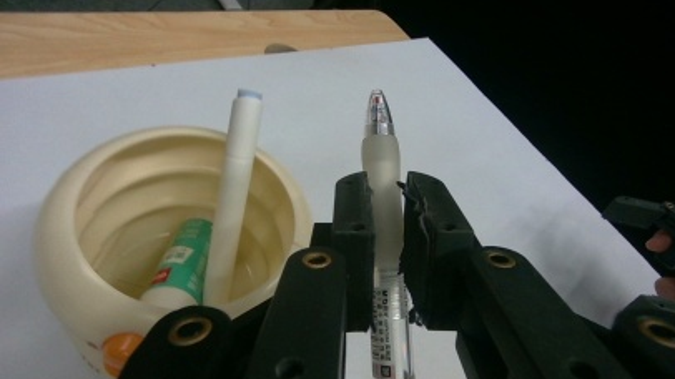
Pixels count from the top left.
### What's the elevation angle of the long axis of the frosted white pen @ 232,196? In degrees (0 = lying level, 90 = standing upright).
54 deg.

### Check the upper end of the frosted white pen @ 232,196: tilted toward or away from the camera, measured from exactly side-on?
Toward.

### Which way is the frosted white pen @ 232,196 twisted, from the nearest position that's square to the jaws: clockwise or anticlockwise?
Clockwise.

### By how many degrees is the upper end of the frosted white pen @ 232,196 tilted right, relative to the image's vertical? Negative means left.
10

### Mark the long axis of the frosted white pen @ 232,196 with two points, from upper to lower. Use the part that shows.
250,90 and 213,305

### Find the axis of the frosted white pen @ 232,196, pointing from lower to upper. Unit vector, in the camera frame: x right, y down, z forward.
(0.24, -0.93, -0.27)

